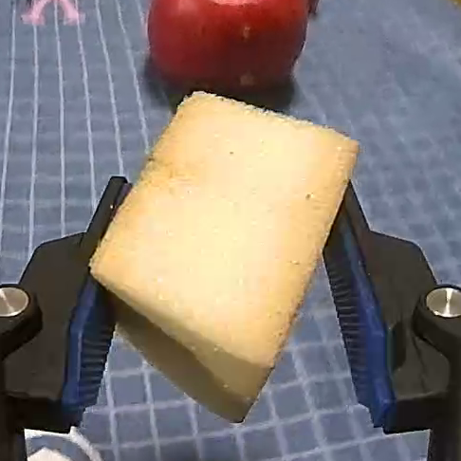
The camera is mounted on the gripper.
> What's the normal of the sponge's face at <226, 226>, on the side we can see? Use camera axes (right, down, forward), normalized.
[0.03, -0.41, -0.91]
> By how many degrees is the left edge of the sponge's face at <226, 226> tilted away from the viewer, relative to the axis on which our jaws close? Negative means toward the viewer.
-1
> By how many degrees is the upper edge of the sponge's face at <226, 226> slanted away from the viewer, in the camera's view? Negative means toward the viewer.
25
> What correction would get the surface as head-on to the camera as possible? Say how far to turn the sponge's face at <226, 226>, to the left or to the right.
Turn it 2° left.
